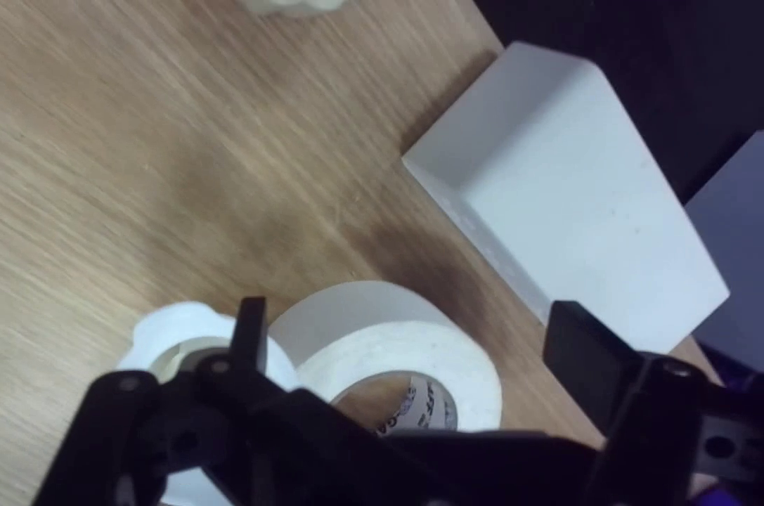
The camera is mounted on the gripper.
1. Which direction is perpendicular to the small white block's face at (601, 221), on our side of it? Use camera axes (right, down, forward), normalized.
[0.36, 0.34, -0.87]
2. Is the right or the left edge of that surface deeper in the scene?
right
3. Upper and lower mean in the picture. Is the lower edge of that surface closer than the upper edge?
no
